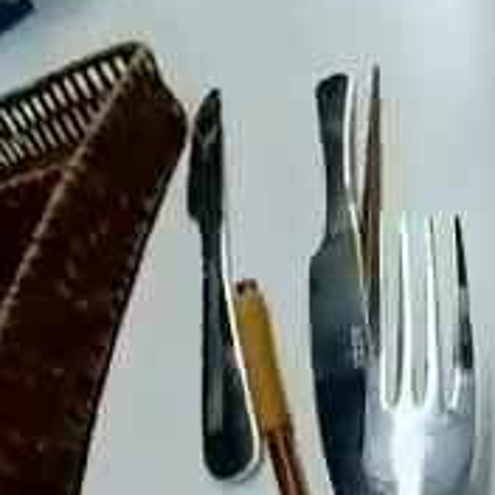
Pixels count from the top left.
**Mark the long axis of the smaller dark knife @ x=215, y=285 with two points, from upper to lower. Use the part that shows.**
x=204, y=91 and x=240, y=479

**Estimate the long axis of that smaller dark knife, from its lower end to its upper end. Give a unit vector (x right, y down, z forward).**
[-0.10, -0.68, 0.73]

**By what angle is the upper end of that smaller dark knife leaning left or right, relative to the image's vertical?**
5° left

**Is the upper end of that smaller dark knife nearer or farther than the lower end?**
farther

